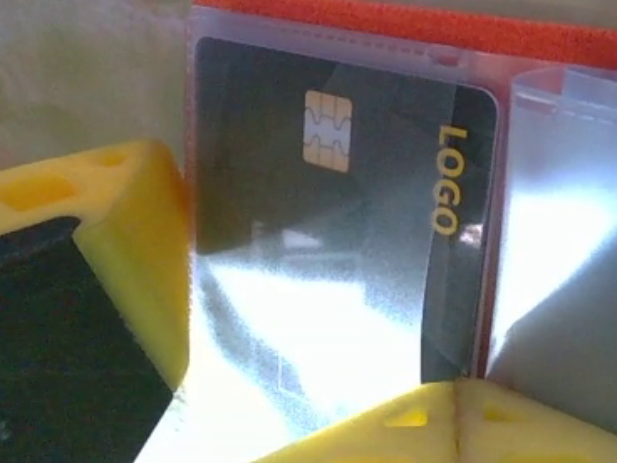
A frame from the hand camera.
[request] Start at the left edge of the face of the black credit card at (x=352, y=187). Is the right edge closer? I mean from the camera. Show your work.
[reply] Normal (right, down, forward): [-0.68, 0.30, -0.67]
Result: yes
